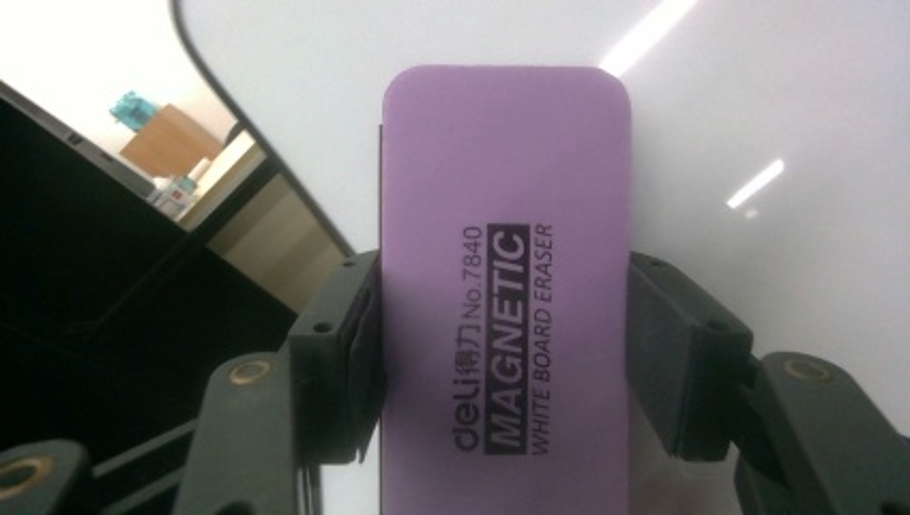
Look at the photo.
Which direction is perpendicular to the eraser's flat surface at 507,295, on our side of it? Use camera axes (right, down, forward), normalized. [-0.10, 0.02, -1.00]
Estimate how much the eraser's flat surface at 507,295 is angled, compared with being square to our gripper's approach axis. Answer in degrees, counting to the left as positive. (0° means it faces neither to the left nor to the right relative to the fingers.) 6
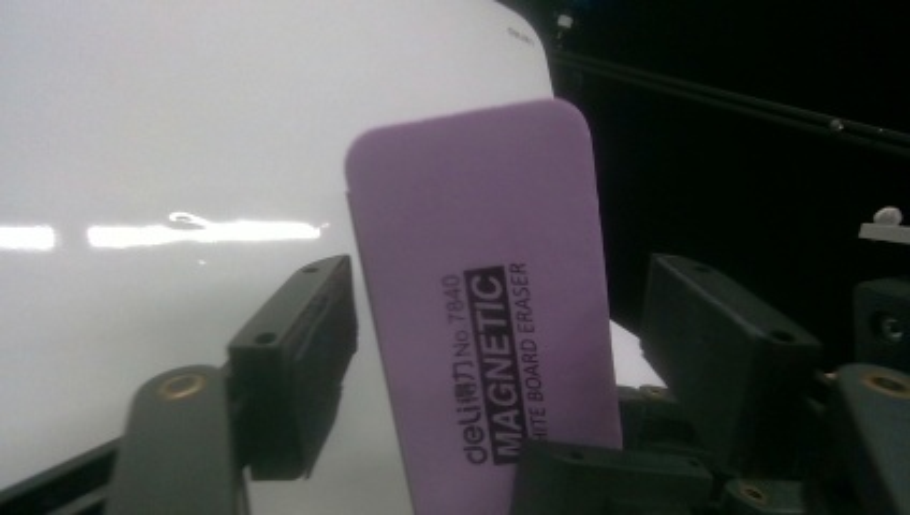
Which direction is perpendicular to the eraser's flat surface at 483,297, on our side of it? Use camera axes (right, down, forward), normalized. [0.06, 0.17, -0.98]
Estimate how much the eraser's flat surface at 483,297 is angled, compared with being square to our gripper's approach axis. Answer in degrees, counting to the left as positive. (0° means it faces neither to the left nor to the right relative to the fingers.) -4
